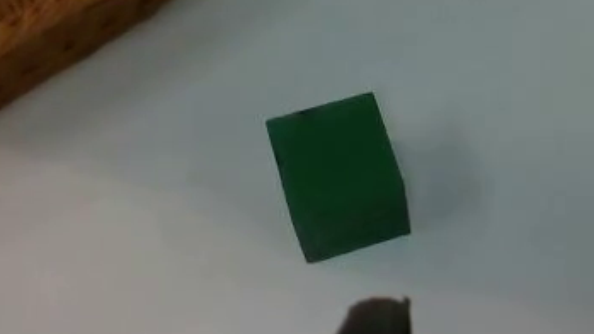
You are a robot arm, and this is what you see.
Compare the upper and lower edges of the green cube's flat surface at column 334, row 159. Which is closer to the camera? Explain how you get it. Normal (right, down, forward): (-0.13, -0.47, -0.88)
Result: lower
